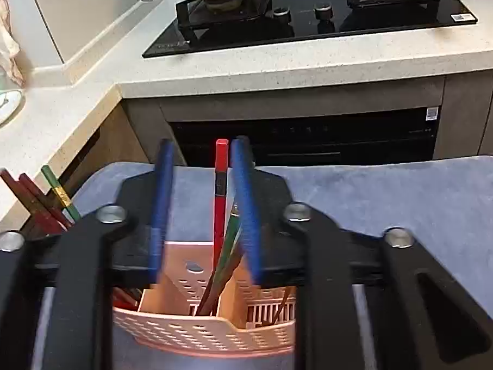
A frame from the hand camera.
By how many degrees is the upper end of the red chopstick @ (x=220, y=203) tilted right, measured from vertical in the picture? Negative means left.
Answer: 3
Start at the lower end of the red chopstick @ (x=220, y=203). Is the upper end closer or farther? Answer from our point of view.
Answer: closer
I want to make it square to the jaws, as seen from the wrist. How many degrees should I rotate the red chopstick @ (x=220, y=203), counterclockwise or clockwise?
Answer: 0°
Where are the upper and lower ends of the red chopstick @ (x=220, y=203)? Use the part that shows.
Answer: (x=222, y=138) and (x=216, y=268)
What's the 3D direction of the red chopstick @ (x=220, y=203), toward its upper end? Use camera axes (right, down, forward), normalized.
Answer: x=0.06, y=-0.85, z=-0.52
